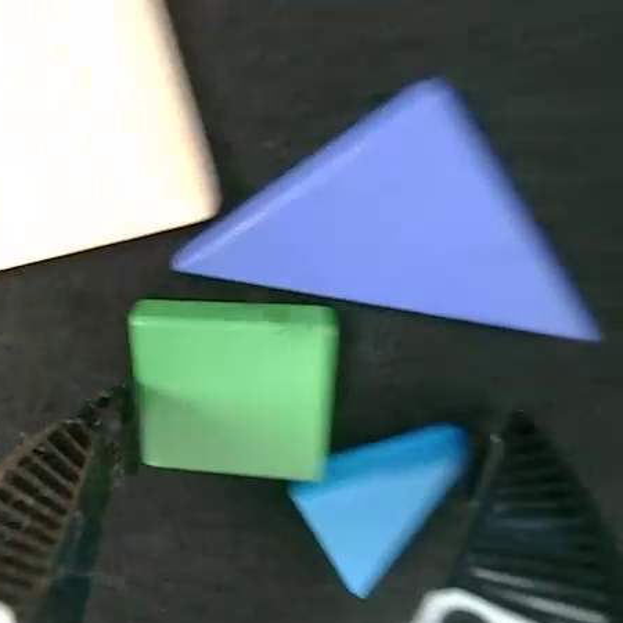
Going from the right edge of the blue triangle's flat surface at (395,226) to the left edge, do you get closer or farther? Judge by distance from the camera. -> closer
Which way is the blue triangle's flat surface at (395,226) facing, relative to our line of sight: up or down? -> down
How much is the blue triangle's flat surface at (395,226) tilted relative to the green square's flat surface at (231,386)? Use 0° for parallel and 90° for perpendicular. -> 2°
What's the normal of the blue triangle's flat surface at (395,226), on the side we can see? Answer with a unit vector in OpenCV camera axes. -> [0.08, 0.47, -0.88]
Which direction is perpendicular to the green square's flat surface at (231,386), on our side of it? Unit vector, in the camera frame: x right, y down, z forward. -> [0.05, 0.47, -0.88]
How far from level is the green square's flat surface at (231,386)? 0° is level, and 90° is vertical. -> 2°
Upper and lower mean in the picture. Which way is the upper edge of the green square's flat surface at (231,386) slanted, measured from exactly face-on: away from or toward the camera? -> toward
